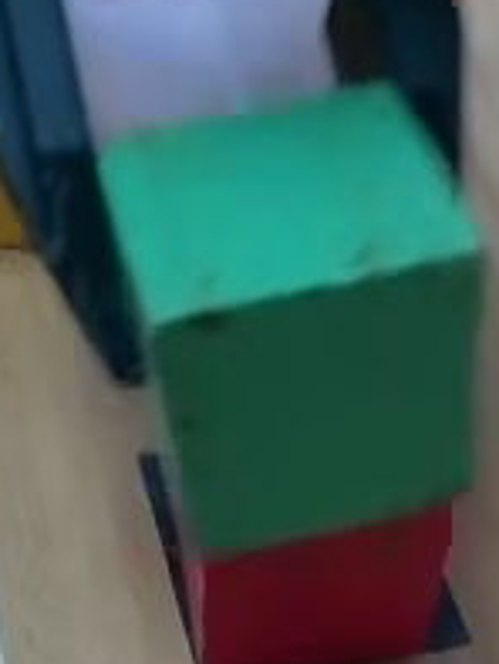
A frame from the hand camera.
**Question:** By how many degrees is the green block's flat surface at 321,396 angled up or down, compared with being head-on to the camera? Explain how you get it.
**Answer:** Normal (right, down, forward): [0.21, 0.56, -0.80]
Result: Down by 38°

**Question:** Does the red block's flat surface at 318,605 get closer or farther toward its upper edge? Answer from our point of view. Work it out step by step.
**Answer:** Normal (right, down, forward): [0.16, 0.65, -0.74]
Result: Closer

